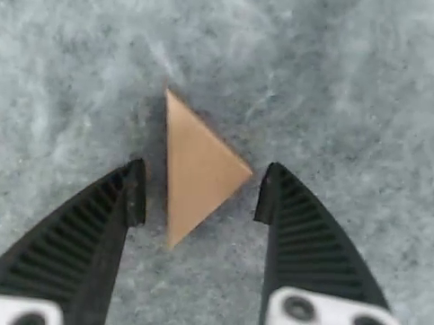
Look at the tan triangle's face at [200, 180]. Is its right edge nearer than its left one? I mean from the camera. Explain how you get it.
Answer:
Normal (right, down, forward): (0.20, 0.39, -0.90)
Result: No
